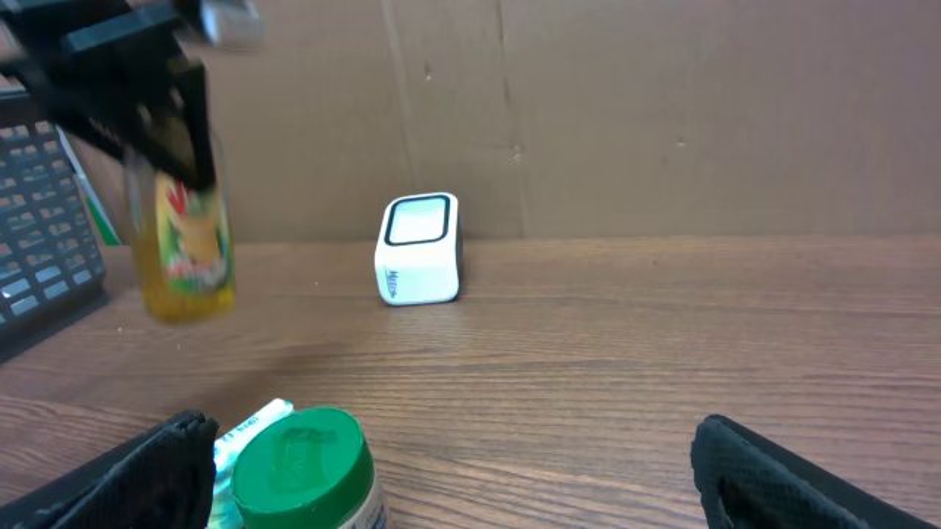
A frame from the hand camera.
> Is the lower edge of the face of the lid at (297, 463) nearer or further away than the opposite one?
Nearer.
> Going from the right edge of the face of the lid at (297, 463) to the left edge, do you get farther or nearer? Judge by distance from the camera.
Farther.
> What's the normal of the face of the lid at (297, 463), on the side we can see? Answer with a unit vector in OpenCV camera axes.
[-0.13, -0.89, -0.44]
